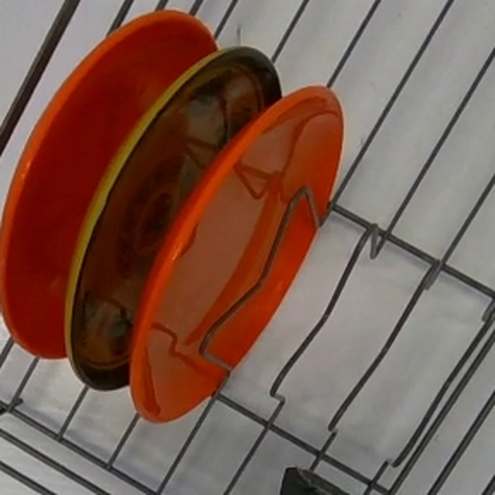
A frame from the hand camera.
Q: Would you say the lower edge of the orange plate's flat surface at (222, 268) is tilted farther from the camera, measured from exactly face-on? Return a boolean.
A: True
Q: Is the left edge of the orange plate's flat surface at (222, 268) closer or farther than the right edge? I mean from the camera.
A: Closer
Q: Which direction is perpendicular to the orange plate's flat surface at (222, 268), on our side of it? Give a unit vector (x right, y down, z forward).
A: x=0.85, y=0.40, z=-0.33
